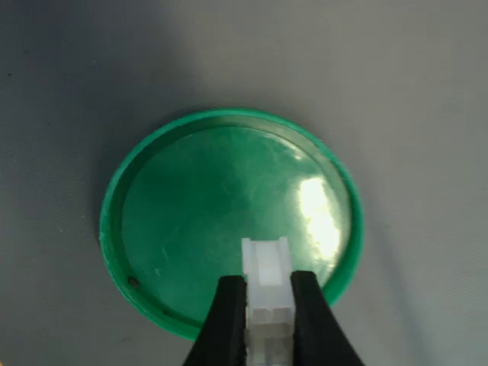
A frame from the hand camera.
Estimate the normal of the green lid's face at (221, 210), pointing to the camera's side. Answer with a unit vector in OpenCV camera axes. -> x=0.05, y=0.36, z=-0.93
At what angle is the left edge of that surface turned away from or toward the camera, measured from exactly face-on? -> 1° toward.
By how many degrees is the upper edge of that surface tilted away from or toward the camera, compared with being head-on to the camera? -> 24° toward.
